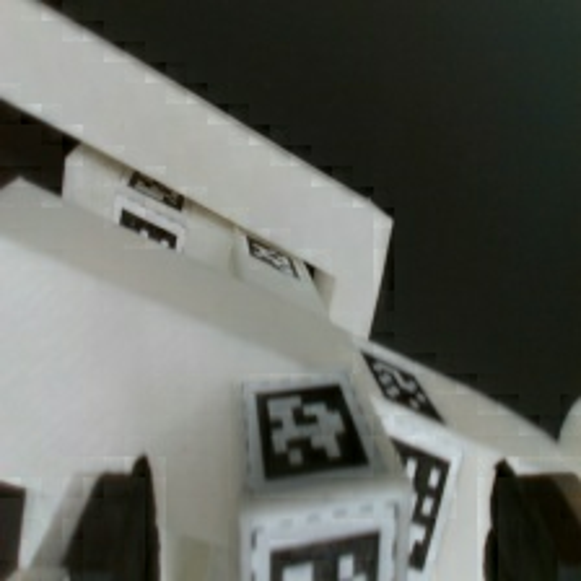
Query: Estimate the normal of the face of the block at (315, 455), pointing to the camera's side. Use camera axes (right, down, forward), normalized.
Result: (0.03, -0.95, -0.30)
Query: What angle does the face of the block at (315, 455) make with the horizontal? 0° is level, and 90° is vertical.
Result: 88 degrees
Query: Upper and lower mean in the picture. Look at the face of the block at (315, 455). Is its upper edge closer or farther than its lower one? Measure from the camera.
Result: Farther
